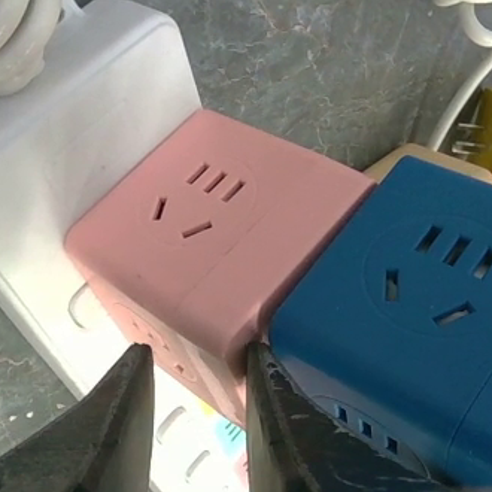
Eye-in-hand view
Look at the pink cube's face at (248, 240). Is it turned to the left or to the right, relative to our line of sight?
left
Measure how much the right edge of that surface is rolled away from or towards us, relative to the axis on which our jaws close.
towards by 13°
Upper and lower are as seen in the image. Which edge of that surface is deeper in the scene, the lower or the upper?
upper
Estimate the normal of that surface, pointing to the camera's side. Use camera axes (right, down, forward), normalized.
(-0.18, -0.58, -0.79)
